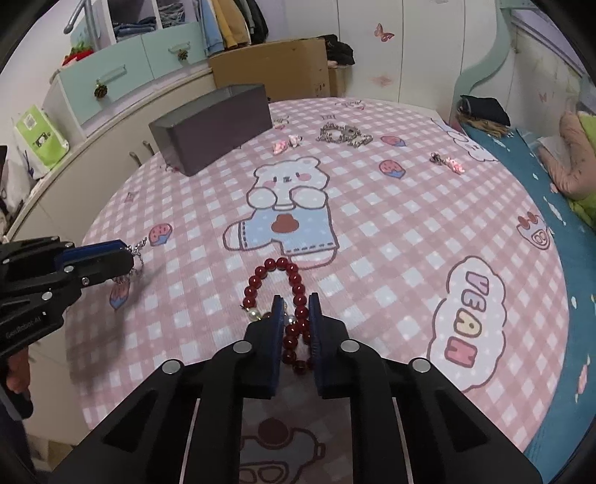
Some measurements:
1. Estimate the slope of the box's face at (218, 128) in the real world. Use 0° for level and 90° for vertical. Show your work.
Normal (right, down, forward): x=0.76, y=0.44, z=-0.48
Up: x=-0.11, y=-0.63, z=-0.77
Result: 89°.
